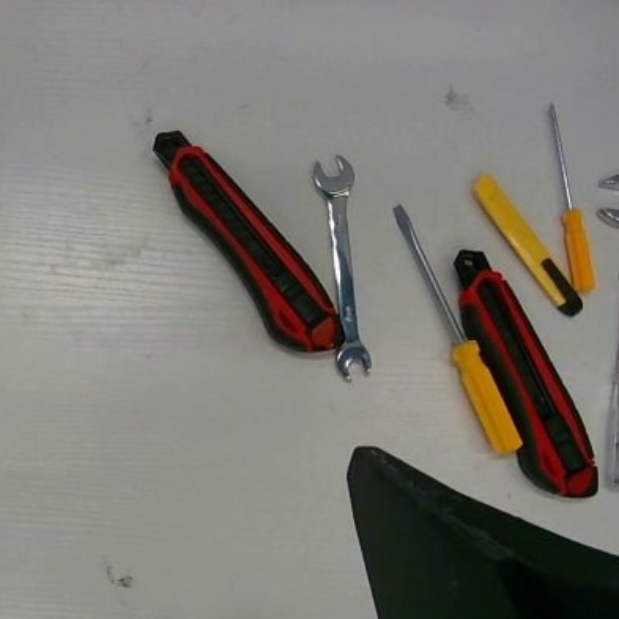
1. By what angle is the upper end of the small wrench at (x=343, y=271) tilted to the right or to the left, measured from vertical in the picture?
left by 6°
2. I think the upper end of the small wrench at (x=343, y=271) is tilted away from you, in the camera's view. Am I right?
yes
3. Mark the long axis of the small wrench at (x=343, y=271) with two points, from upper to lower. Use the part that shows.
(x=330, y=156) and (x=355, y=381)
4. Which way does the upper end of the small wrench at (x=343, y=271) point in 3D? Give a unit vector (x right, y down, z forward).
x=-0.11, y=-0.98, z=0.19
